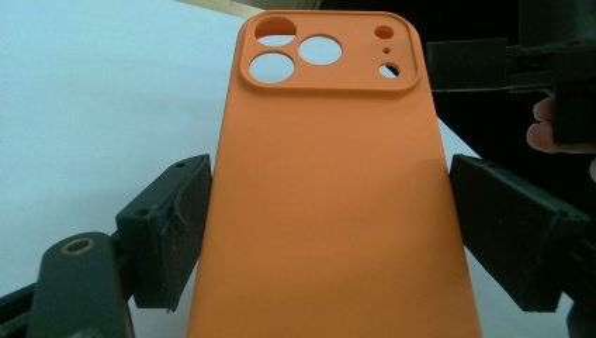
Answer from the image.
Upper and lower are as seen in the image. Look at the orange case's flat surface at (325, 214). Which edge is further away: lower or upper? the upper edge
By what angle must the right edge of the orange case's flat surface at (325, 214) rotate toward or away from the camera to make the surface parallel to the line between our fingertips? turn it toward the camera by 1 degree
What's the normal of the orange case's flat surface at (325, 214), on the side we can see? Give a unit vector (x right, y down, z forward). [0.01, -0.38, -0.92]
